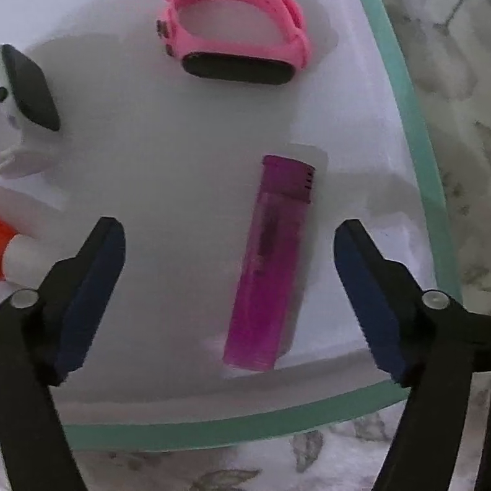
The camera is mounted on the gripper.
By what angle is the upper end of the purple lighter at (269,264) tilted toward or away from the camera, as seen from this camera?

Toward by 4°

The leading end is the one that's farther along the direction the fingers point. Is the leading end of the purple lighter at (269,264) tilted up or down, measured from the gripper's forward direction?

Up

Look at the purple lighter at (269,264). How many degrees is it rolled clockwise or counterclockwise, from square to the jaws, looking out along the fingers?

Clockwise by 13°

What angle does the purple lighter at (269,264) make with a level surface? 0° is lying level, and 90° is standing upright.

3°

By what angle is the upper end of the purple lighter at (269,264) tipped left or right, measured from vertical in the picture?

Right by 12°

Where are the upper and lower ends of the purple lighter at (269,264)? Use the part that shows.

(289,158) and (245,368)

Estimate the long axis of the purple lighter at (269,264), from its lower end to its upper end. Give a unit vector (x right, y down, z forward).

[0.20, -0.98, -0.03]

